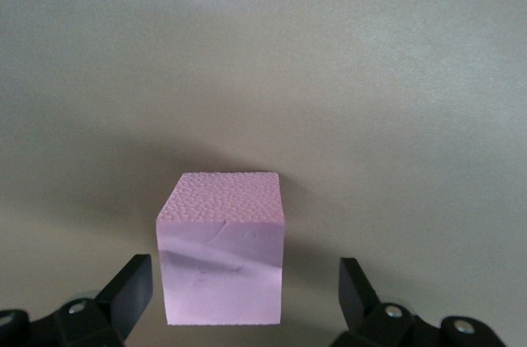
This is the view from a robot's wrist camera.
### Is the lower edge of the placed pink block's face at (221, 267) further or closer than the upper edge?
Further.

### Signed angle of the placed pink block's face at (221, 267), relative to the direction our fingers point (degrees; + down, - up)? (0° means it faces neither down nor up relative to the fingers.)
13

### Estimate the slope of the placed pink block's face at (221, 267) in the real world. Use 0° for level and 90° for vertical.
2 deg.

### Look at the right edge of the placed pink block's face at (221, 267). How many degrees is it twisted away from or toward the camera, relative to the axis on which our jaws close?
0 deg.

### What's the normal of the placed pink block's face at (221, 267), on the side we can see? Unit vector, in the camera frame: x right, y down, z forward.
x=0.00, y=0.37, z=-0.93

